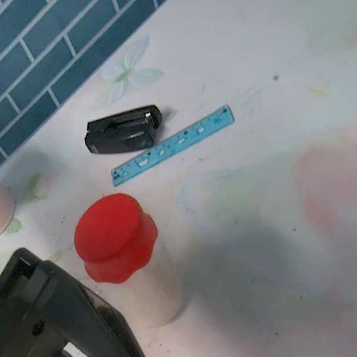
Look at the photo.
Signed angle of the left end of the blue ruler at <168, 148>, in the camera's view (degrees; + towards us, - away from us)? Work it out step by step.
Ends: left <111, 179>; right <232, 113>
Axis, right to left (right, down, forward): x=-0.92, y=0.38, z=0.02
Result: -1

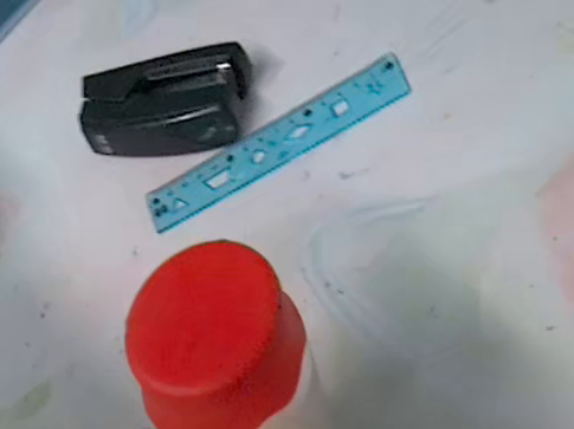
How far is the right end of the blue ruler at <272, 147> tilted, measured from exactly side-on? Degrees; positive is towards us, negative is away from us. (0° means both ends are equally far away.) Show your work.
Ends: right <406, 71>; left <150, 217>
Axis, left to right (right, down, forward): x=0.92, y=-0.39, z=0.08
Result: -5

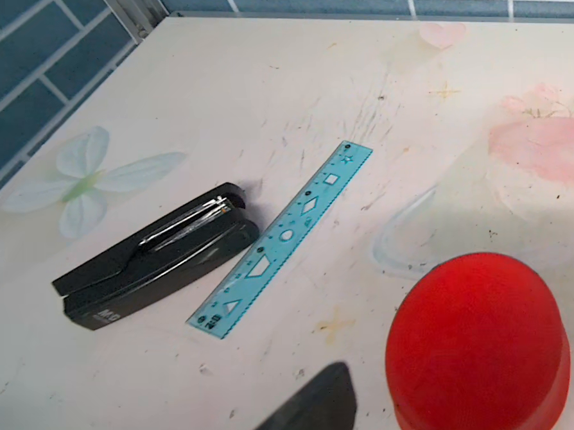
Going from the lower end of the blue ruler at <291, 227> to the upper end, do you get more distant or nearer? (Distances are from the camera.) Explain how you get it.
Ends: upper <361, 143>; lower <204, 333>
Axis, lower to upper (right, down, forward): x=0.59, y=-0.76, z=0.26
Result: more distant

